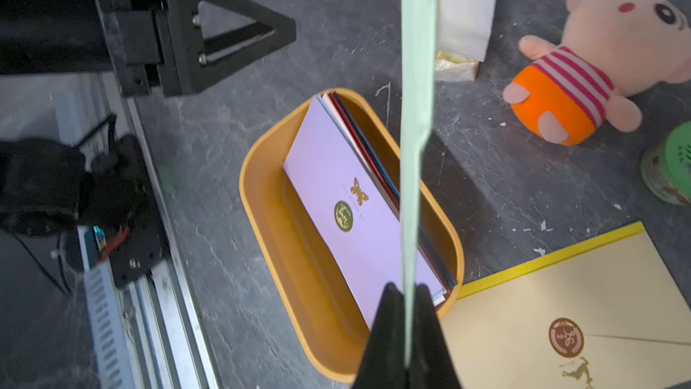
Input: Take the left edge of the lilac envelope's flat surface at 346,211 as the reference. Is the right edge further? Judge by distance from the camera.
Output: no
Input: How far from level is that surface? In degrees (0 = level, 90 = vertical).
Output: 34°
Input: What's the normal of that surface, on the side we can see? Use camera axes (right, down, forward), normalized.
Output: (-0.75, 0.22, -0.63)
